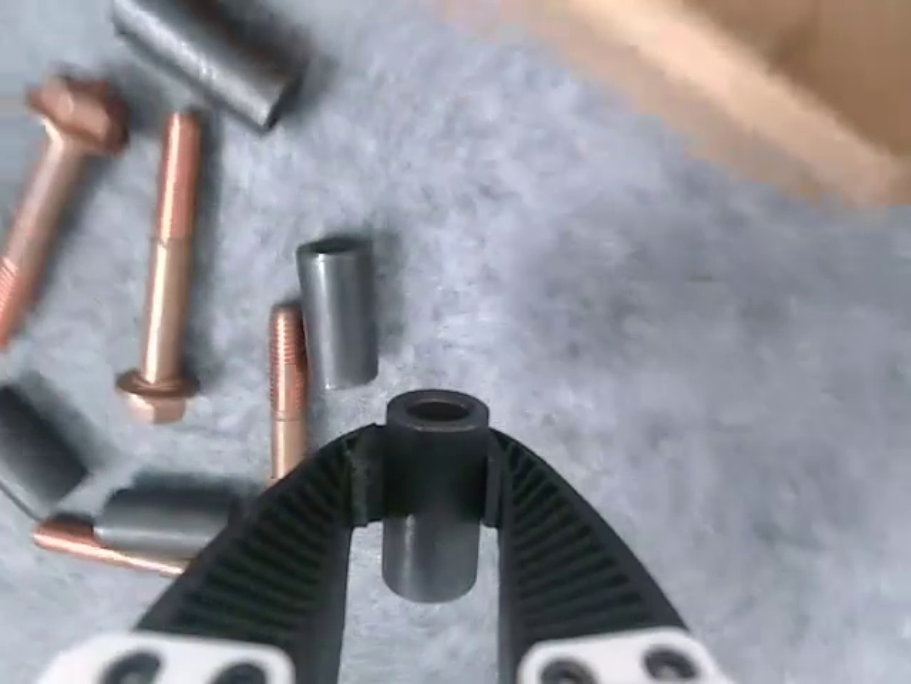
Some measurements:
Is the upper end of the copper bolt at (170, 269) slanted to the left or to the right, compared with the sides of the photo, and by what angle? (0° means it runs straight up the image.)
Right by 6°.

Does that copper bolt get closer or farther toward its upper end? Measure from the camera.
Closer.

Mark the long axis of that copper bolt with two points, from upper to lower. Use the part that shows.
(187, 111) and (154, 422)

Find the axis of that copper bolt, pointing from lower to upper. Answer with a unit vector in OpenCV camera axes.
(0.23, -0.92, -0.31)

